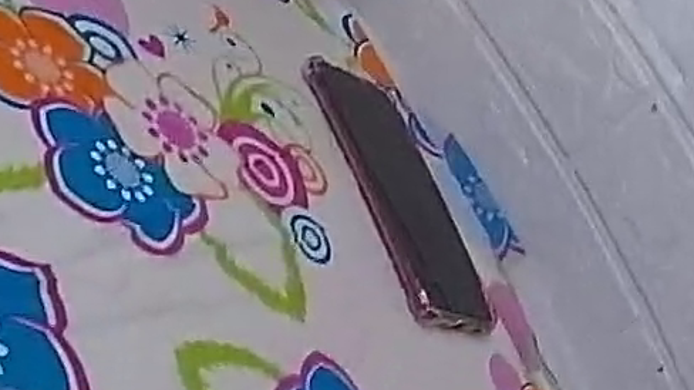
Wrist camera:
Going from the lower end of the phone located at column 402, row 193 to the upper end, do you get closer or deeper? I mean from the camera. deeper
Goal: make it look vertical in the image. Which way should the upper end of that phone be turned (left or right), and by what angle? turn it 26° right
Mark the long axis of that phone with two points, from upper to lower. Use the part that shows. column 326, row 49 and column 468, row 343
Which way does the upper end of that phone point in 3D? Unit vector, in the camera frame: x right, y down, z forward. (-0.39, -0.81, 0.44)
